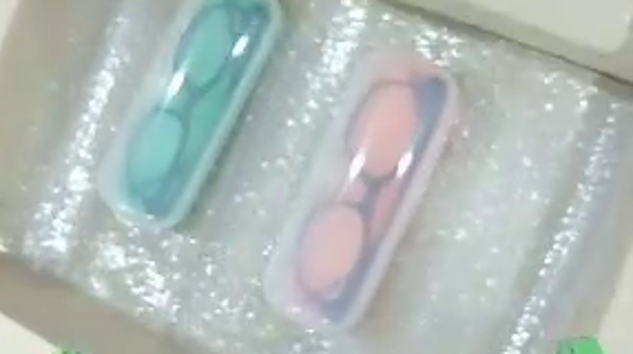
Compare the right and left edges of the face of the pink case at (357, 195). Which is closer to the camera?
The right edge.

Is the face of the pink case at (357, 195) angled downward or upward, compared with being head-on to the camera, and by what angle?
1° upward.

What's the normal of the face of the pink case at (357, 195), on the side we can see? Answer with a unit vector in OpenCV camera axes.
(-0.30, -0.04, -0.95)

